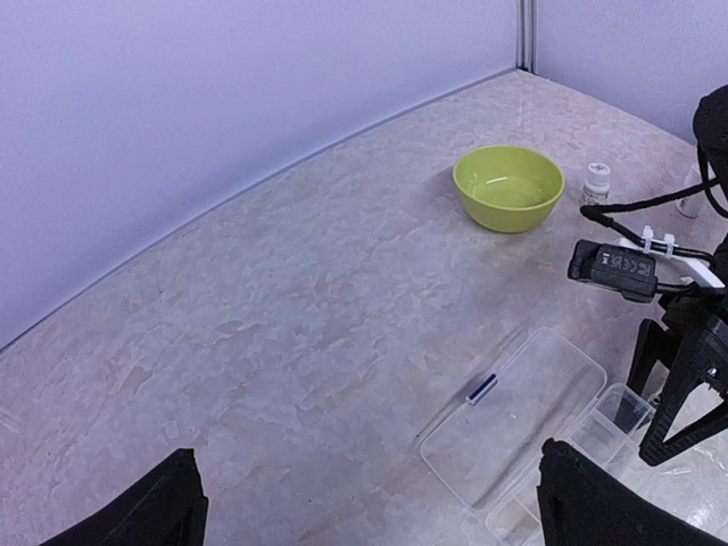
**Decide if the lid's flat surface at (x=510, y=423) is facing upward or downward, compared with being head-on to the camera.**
upward

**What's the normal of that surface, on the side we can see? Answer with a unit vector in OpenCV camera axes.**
(-0.17, -0.66, -0.73)

